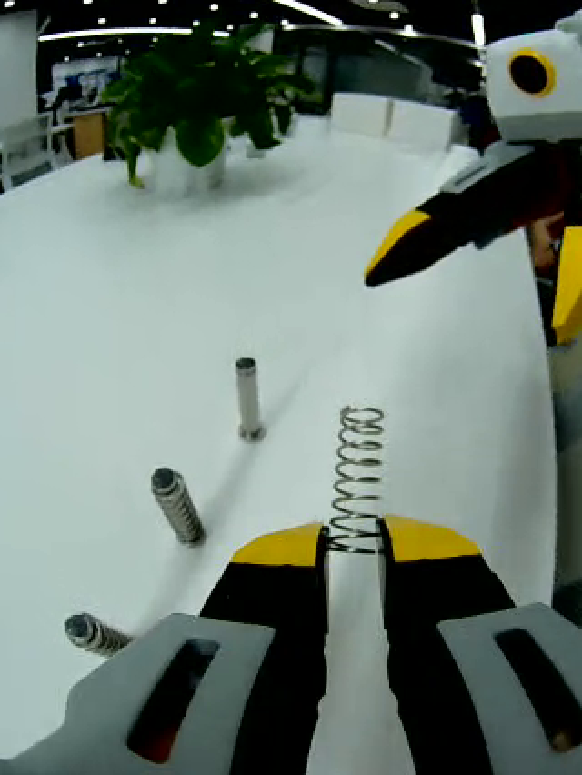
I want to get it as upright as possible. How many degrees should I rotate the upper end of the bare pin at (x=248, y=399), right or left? 0°
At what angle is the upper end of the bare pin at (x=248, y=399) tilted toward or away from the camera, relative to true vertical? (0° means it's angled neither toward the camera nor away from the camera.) 0°
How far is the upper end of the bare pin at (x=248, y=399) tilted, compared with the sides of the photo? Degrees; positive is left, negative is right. 5
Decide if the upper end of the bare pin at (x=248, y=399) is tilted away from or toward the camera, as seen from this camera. Toward the camera
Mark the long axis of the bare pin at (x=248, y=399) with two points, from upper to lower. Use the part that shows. (x=245, y=357) and (x=252, y=441)
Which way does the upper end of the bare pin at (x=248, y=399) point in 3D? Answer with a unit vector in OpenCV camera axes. (0.02, -0.70, -0.71)
